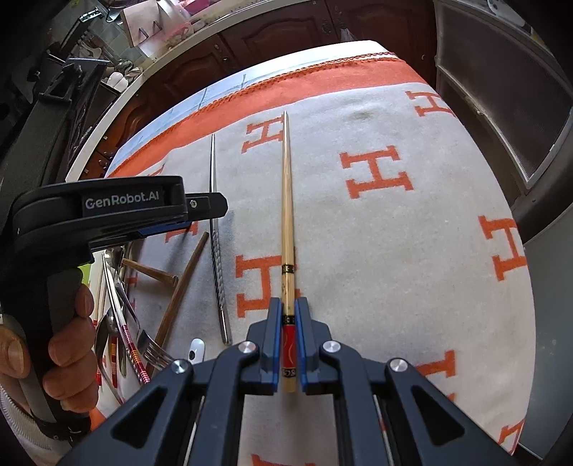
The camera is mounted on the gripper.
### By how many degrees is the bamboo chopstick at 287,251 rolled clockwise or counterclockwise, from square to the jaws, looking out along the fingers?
1° counterclockwise

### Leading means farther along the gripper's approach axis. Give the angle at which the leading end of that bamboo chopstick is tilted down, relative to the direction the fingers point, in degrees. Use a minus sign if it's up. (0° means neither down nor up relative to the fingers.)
-51

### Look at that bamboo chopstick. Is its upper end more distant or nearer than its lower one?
more distant

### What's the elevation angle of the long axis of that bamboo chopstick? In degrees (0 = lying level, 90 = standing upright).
3°

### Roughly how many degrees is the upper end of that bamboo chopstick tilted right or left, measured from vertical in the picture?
1° left

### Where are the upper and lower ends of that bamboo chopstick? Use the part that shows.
285,111 and 289,392

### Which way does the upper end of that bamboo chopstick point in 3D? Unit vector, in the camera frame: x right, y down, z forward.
x=-0.01, y=-0.89, z=0.46

